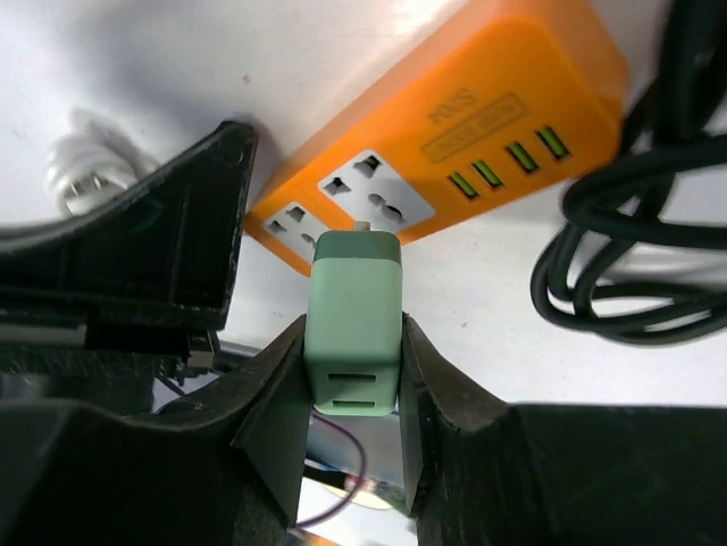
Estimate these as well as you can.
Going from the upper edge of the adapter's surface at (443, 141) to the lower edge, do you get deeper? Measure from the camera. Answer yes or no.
Yes.
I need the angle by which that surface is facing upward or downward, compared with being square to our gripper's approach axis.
7° downward.
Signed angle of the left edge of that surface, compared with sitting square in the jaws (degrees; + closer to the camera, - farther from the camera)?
-19
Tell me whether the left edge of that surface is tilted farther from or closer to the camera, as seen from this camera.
Farther from the camera.
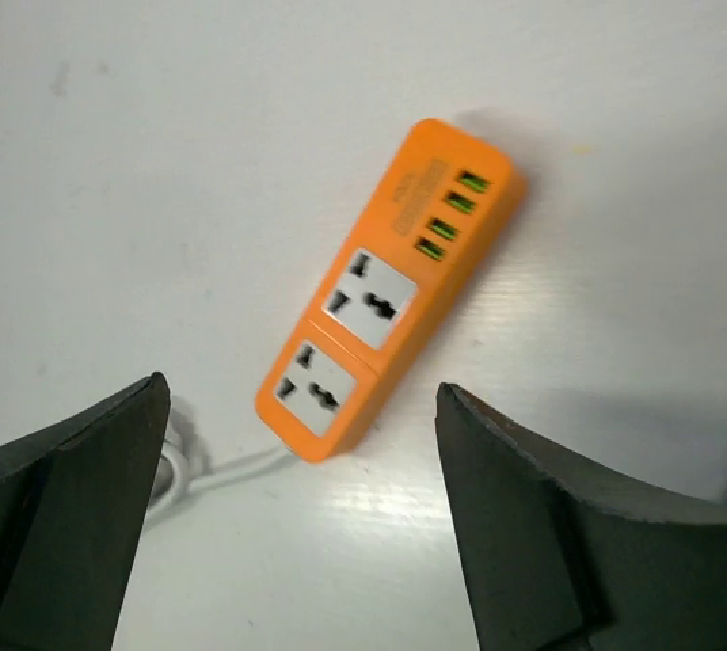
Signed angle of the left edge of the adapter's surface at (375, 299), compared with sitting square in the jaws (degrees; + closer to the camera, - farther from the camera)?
-29
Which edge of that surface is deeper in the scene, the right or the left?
The left edge.
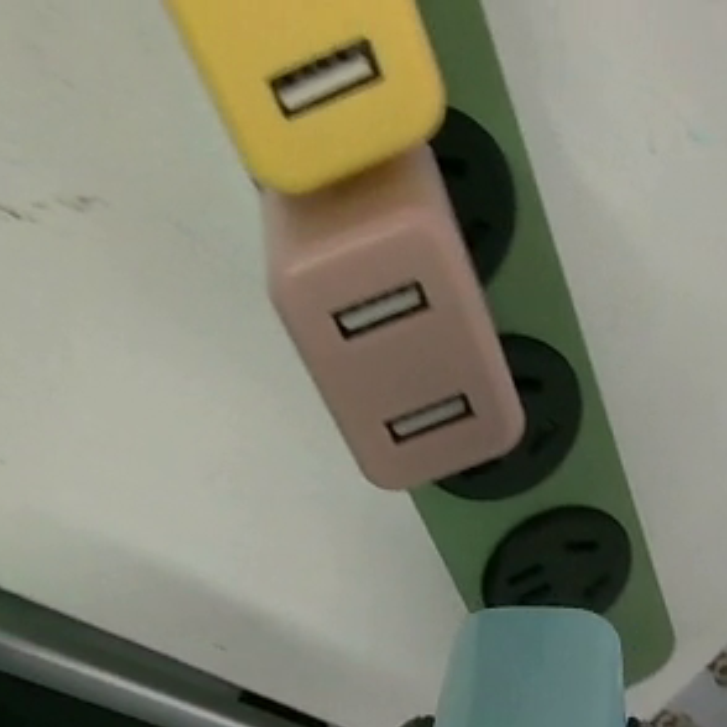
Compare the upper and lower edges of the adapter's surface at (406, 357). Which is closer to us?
The upper edge.
